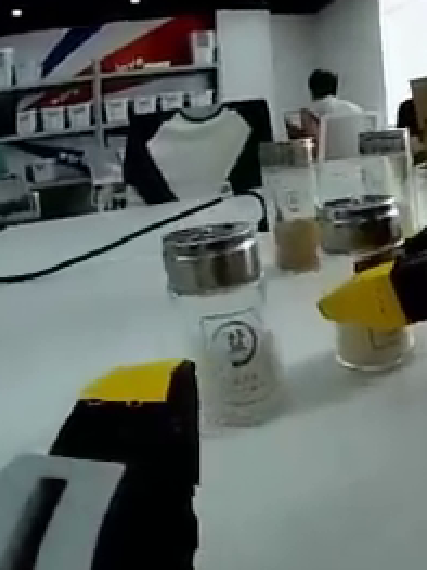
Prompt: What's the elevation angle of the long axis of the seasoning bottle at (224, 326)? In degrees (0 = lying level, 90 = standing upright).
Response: 87°

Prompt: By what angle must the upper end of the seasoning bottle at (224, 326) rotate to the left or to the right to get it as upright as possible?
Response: 0°

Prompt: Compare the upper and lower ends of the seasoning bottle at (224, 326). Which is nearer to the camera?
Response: upper

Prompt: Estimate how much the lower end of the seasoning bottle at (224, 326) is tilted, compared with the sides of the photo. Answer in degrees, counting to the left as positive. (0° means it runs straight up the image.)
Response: -14

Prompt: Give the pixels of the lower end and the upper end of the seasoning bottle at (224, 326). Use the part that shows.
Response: (252, 423) and (204, 226)

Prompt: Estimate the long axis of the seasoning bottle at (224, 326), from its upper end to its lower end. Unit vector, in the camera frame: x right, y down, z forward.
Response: [0.18, 0.96, 0.23]

